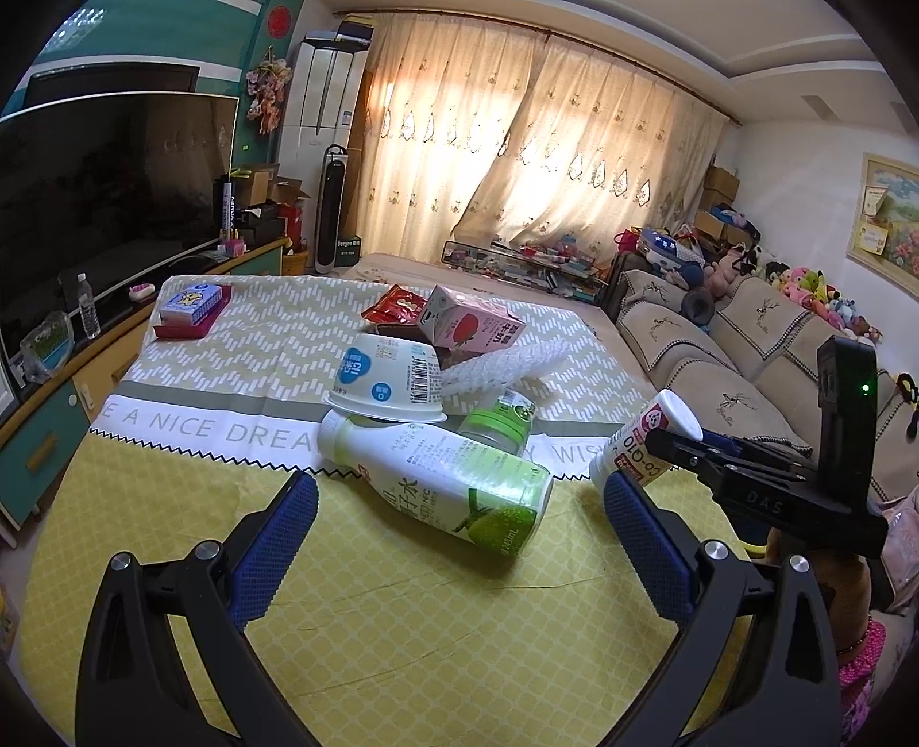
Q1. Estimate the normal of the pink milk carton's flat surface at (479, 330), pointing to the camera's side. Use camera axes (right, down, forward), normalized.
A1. (0.58, 0.60, -0.55)

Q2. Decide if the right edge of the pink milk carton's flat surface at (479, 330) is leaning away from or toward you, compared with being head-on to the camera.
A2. away

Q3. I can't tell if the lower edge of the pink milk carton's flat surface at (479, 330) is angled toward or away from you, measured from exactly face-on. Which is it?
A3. away

